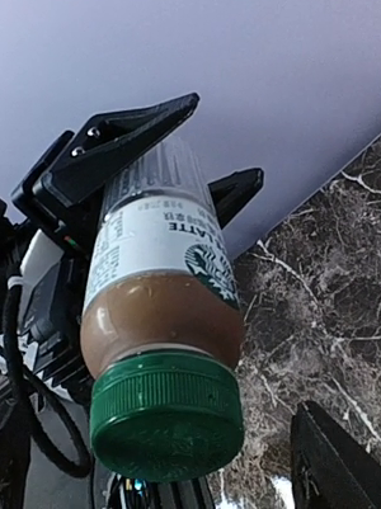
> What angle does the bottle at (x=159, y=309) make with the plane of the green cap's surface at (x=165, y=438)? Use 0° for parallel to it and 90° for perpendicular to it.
76°
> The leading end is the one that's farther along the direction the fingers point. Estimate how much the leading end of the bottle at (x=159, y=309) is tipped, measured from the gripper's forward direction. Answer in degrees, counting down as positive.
-11
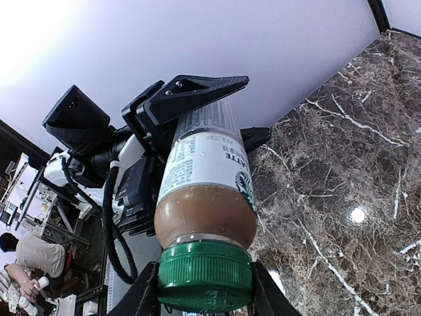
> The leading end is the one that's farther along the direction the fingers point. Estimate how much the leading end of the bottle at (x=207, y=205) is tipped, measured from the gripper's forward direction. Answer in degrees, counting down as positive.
-18
